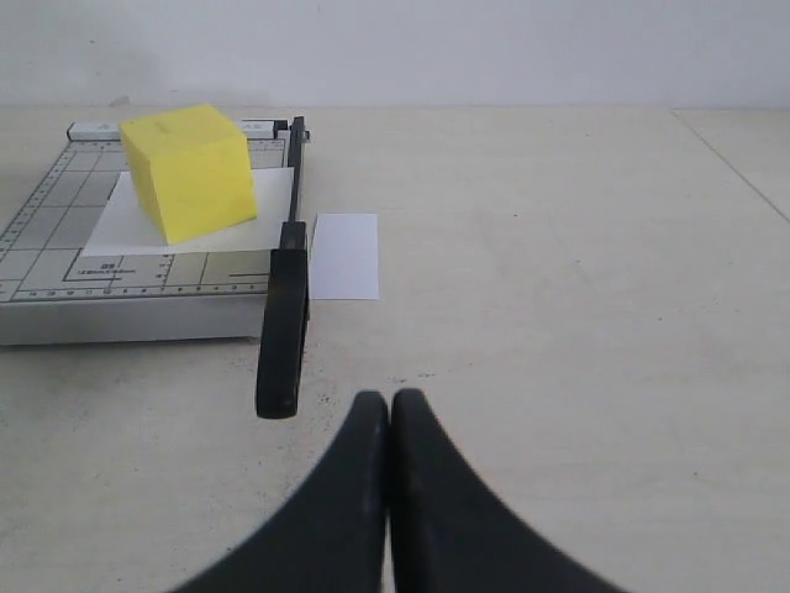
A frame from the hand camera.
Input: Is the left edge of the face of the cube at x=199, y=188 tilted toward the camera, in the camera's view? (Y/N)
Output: Y
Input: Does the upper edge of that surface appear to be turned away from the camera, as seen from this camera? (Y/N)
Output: N
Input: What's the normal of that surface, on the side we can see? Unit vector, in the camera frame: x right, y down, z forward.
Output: (0.58, 0.55, -0.60)
